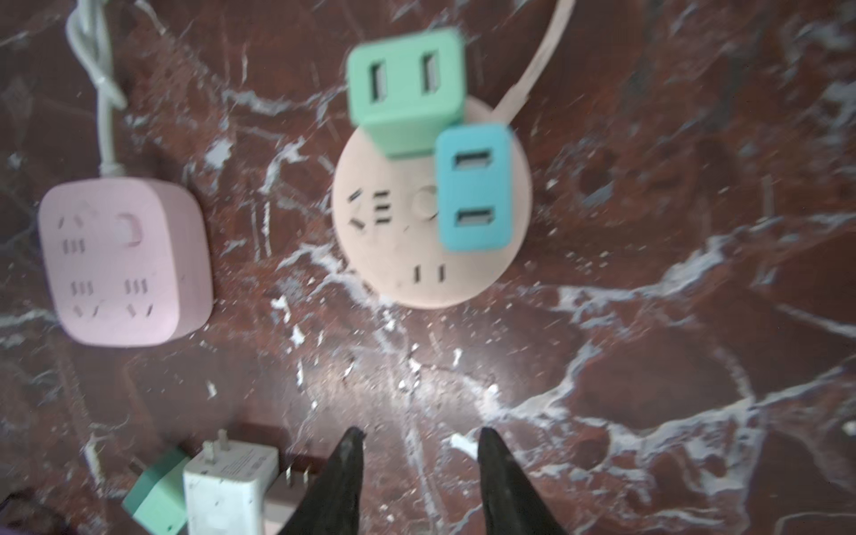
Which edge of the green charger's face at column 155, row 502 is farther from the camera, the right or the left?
left

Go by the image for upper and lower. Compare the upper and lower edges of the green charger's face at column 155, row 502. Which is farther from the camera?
lower

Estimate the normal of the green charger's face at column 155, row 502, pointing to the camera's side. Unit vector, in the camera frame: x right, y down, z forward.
(-0.10, 0.13, -0.99)

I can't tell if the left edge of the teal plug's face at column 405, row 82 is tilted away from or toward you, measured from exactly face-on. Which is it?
away

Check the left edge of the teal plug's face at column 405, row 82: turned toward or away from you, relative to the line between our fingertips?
away

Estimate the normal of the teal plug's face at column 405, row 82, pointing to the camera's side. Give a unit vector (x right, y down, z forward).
(-0.14, 0.11, -0.98)

